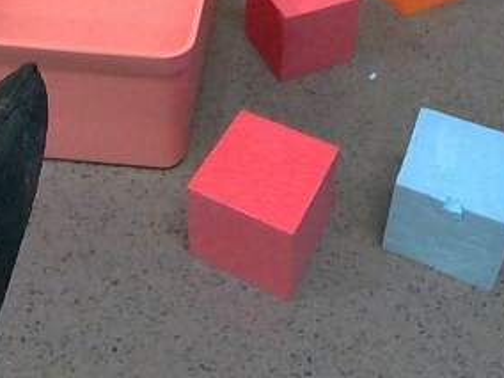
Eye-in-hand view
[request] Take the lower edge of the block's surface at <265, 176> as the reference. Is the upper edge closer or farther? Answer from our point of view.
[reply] farther
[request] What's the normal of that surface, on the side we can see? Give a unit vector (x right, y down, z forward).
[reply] x=0.03, y=-0.60, z=-0.80
